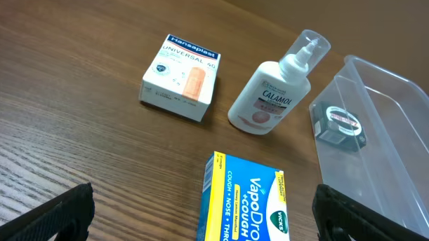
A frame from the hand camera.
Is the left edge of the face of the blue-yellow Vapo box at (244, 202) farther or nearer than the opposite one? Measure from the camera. nearer
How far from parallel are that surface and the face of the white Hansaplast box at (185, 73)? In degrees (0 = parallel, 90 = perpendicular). 3 deg
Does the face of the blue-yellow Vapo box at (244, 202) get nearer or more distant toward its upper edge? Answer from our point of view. more distant
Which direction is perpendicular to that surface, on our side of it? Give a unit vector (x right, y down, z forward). (0.32, -0.63, -0.71)
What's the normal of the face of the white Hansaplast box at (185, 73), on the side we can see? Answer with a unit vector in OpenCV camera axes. (0.34, -0.58, -0.74)
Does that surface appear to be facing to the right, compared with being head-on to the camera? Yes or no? yes
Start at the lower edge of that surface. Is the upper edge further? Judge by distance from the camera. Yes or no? yes
